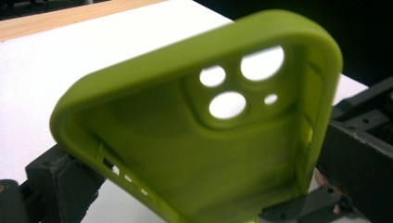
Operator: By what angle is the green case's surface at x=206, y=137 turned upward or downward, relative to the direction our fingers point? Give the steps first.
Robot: Normal (right, down, forward): (0.11, 0.61, -0.79)
Fingers: (0.00, -0.30, 0.95)
Result: down by 20°
